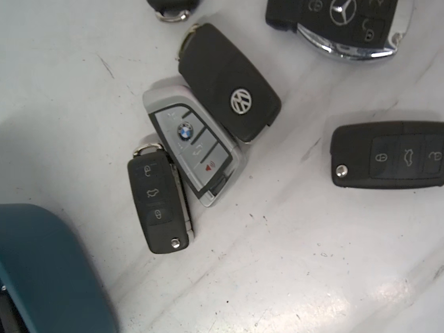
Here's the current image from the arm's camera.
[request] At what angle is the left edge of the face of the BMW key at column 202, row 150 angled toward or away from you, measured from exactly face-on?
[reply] Away from me by 25 degrees
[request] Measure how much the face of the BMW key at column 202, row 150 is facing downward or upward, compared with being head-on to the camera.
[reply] Upward by 4 degrees
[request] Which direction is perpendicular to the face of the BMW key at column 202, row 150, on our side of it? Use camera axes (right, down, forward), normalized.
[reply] (-0.36, -0.02, -0.93)
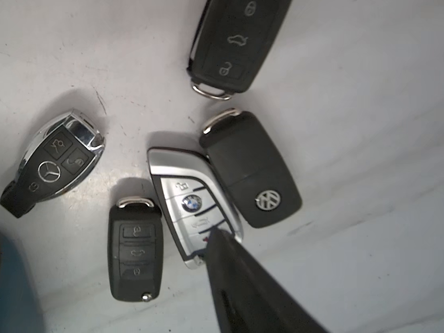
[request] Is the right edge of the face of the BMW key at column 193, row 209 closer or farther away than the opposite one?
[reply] Farther away
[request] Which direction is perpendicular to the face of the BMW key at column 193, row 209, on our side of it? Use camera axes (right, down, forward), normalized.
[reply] (0.28, 0.48, -0.83)
